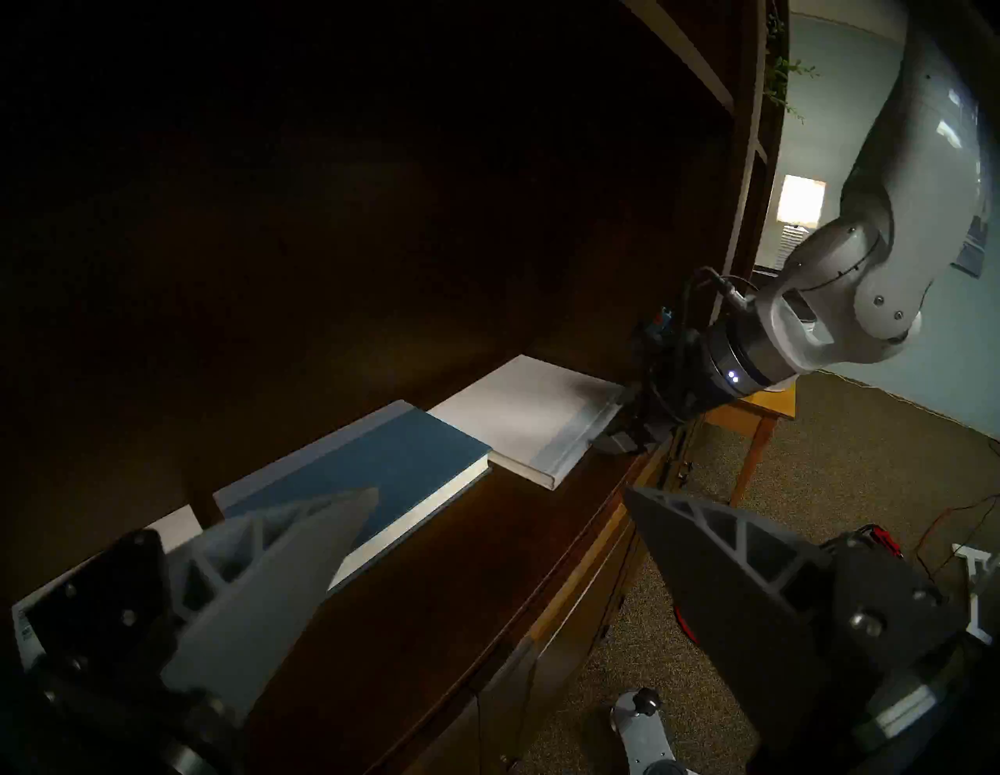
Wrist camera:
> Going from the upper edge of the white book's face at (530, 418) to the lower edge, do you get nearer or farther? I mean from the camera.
Nearer
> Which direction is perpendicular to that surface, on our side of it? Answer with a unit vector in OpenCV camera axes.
[0.04, -0.87, -0.50]
